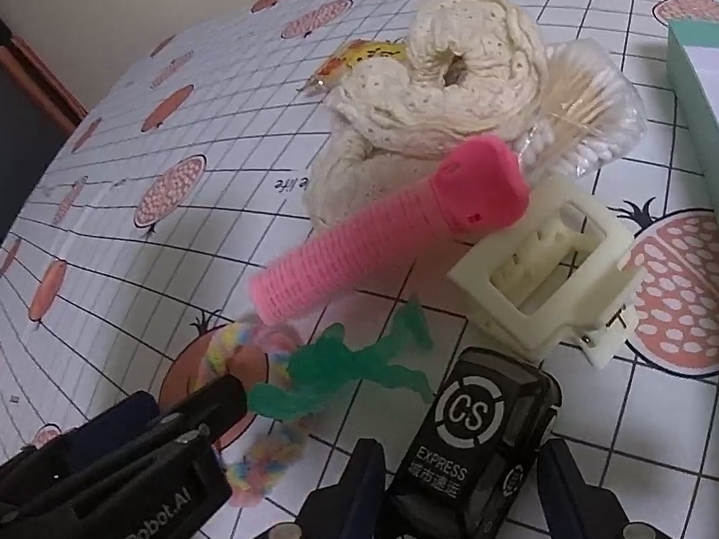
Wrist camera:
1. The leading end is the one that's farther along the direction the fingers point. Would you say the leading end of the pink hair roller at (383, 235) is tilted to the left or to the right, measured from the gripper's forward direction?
Left
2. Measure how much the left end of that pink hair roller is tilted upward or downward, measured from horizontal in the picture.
Down by 28°
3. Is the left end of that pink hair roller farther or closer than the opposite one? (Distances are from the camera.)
Farther
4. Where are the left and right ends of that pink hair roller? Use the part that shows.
(248, 312) and (522, 167)
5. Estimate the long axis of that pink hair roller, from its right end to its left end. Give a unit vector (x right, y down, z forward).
[-0.77, 0.40, 0.49]
